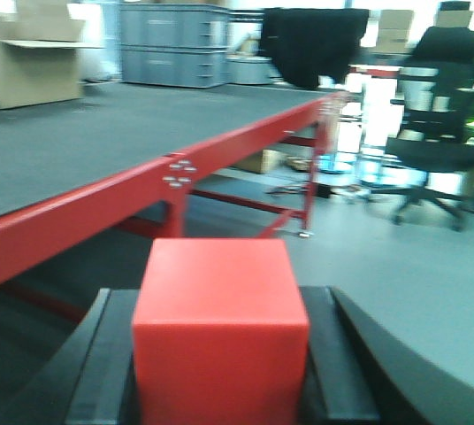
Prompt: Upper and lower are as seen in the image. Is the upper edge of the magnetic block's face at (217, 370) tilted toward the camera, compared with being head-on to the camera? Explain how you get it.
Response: Normal (right, down, forward): [0.07, 0.39, -0.92]
Result: Yes

